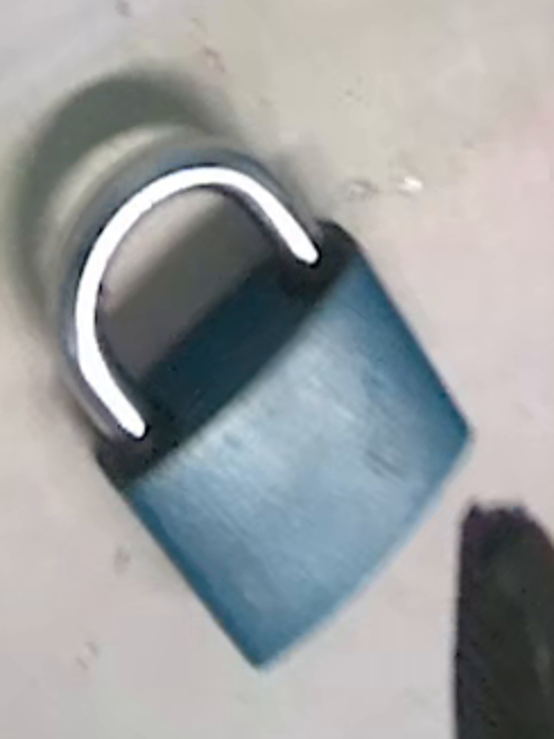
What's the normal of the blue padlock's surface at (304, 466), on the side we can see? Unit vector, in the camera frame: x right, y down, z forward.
x=0.43, y=0.47, z=-0.77
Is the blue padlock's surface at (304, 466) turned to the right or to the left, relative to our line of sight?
To the right.
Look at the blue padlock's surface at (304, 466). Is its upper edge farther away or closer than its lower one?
Closer.
